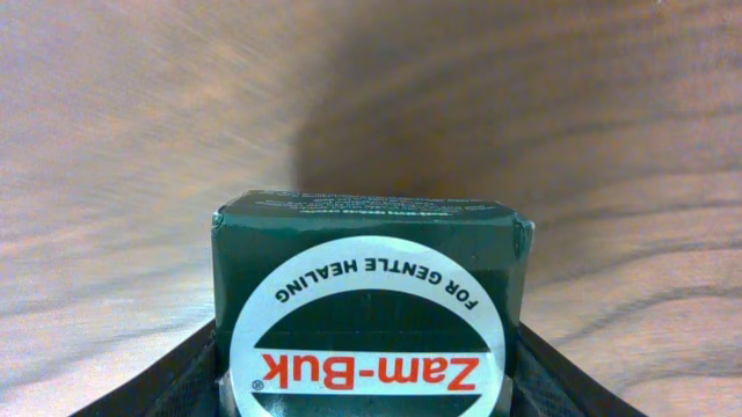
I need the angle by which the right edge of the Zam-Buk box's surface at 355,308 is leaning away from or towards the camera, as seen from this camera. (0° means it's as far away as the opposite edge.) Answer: 1° away from the camera
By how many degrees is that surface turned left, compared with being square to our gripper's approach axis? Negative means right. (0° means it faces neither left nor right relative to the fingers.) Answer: -3
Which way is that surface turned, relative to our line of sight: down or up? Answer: down
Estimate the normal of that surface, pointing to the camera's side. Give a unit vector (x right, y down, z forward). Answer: x=0.05, y=0.16, z=-0.99
